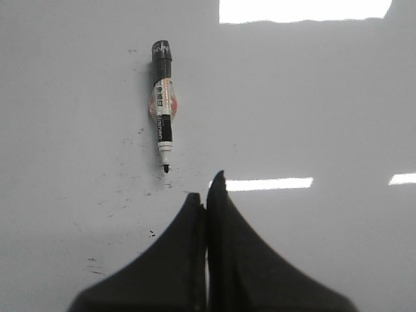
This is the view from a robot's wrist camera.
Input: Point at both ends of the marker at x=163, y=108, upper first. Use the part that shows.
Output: x=160, y=40 and x=166, y=172
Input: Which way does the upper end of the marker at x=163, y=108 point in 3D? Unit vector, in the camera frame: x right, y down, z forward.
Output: [-0.07, -0.99, 0.14]
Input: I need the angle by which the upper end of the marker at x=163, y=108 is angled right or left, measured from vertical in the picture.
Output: 3 degrees left.
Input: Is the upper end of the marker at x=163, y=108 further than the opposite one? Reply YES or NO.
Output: YES
